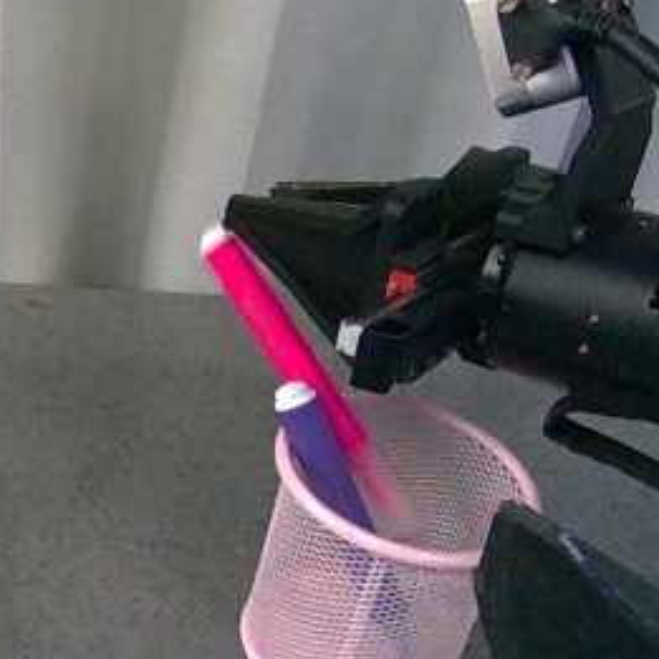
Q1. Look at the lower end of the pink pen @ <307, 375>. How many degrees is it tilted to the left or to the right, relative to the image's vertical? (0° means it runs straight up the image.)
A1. Right by 34 degrees.

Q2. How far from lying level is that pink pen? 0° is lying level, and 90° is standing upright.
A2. 51 degrees.

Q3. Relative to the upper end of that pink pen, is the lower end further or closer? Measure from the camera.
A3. Further.

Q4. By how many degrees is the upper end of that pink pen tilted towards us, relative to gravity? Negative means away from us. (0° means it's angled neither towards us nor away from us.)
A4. 23

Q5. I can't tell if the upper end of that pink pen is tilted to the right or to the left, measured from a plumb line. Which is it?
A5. Left.

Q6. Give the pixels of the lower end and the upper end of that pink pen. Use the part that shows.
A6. <414, 531> and <207, 230>

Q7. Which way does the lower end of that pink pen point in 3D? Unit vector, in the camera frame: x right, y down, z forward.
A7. x=0.39, y=0.64, z=0.67

